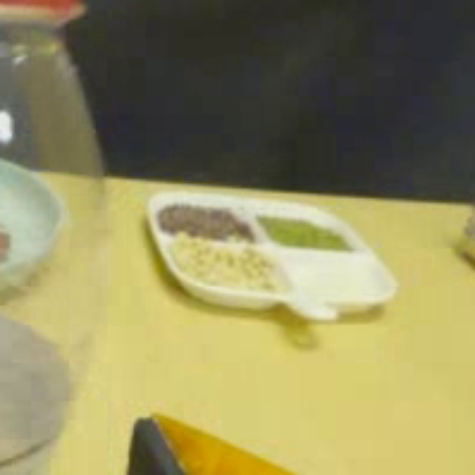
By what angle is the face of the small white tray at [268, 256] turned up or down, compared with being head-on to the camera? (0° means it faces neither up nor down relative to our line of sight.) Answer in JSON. {"direction": "up", "degrees": 63}
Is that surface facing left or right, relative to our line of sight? Right
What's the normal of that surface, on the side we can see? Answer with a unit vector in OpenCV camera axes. (0.24, -0.88, -0.42)
